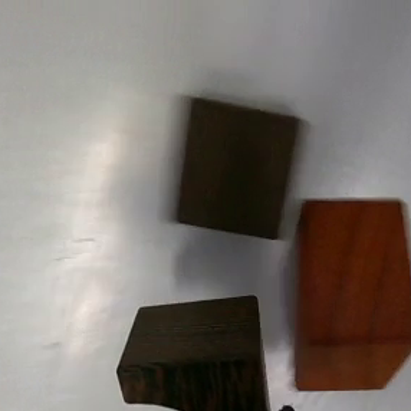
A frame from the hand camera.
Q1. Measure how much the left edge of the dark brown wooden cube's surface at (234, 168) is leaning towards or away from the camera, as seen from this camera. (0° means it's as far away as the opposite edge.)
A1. Away by 1 degree.

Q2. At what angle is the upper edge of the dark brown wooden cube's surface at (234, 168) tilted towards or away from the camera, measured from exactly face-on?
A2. Towards by 5 degrees.

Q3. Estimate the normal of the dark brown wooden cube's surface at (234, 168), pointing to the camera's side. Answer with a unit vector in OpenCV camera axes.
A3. x=-0.07, y=0.15, z=-0.99

